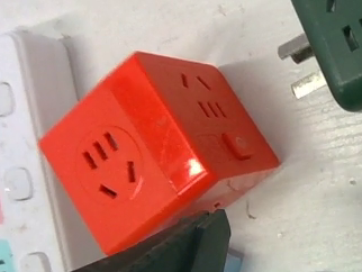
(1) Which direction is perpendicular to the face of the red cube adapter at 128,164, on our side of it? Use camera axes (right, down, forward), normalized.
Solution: x=-0.57, y=0.02, z=-0.82
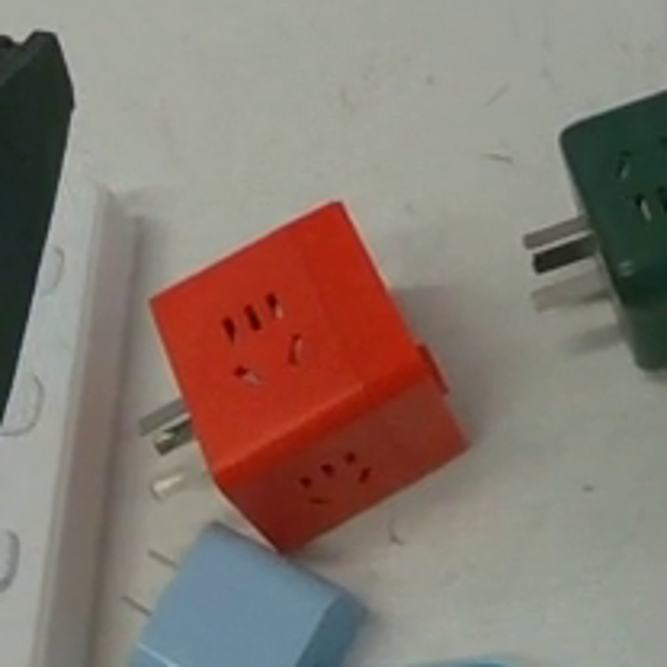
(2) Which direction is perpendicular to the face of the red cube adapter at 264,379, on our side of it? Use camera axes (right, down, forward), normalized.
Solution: x=-0.26, y=-0.42, z=-0.87
